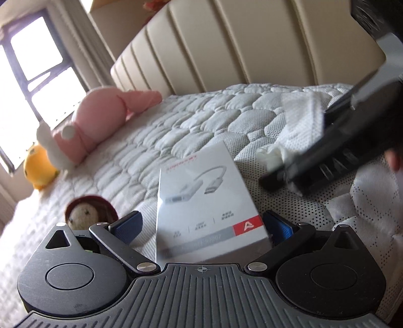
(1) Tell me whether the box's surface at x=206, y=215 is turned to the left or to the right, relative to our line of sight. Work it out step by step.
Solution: Normal (right, down, forward): x=-0.41, y=-0.72, z=-0.56
Result: To the left.
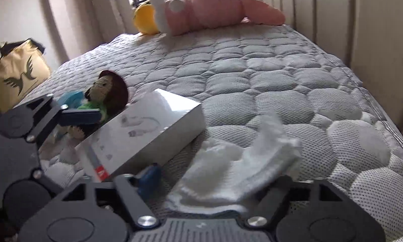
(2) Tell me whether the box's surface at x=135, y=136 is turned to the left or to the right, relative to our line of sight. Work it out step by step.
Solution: Normal (right, down, forward): x=-0.20, y=-0.75, z=-0.63
Result: To the left.
